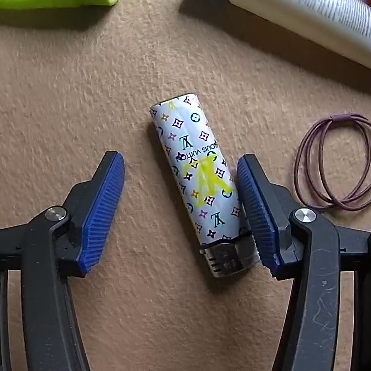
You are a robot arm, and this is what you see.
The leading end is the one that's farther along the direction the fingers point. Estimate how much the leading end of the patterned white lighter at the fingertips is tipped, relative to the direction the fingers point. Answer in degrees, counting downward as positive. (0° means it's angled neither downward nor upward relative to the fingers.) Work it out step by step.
Ends: upper (174,97); lower (237,273)
Axis, lower to upper (right, down, forward): x=-0.31, y=-0.95, z=0.06
Fingers: x=-0.03, y=-0.58, z=0.81
Result: -50
